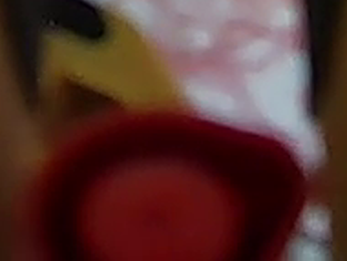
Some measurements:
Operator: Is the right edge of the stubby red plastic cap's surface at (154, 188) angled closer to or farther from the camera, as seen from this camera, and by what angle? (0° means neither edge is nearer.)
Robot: 4° closer
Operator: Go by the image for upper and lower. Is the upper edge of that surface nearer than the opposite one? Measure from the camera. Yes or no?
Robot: yes
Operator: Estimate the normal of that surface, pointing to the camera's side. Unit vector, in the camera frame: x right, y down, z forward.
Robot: [-0.04, 0.31, -0.95]
